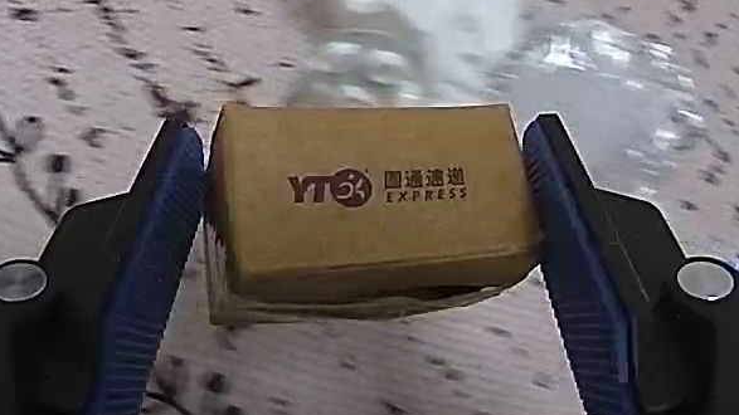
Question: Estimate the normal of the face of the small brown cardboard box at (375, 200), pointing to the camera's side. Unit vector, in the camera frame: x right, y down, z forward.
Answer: [0.27, -0.27, -0.92]

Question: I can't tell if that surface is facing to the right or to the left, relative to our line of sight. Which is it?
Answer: To the right

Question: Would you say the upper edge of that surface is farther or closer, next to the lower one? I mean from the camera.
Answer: Farther

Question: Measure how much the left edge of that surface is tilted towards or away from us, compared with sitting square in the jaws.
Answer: 14 deg towards us

